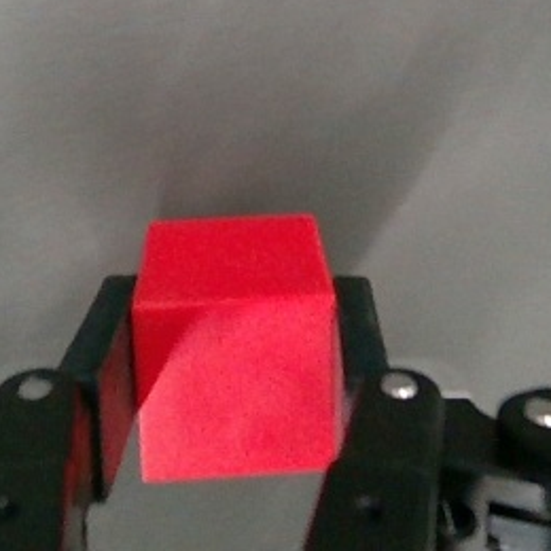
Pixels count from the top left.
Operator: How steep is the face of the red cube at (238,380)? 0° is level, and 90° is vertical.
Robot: 13 degrees
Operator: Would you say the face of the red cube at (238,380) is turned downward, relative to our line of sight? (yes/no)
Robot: yes
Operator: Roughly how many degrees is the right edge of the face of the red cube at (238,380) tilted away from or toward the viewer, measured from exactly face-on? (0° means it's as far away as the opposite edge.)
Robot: away by 3 degrees
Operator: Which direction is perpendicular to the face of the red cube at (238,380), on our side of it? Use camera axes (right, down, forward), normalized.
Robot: x=0.08, y=0.36, z=-0.93
